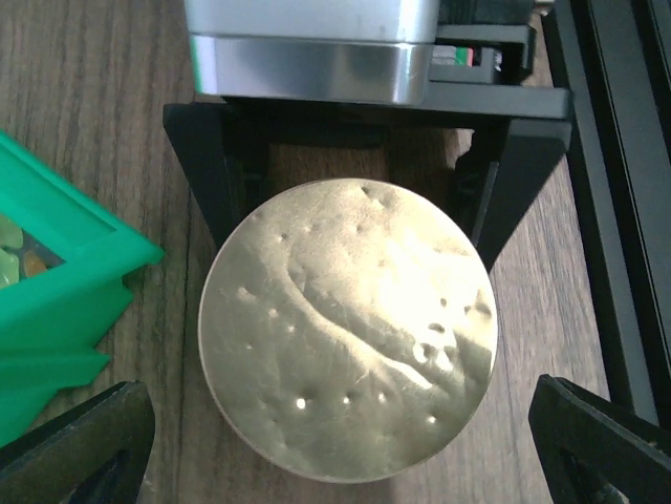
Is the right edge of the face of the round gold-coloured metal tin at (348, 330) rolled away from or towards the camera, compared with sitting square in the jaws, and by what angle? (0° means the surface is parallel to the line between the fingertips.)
Towards the camera by 1°.
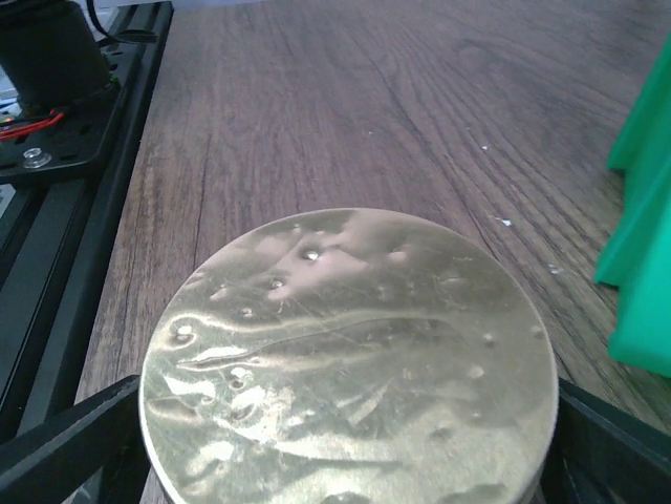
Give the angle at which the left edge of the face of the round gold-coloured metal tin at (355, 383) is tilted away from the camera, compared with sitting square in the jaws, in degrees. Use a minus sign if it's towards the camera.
3
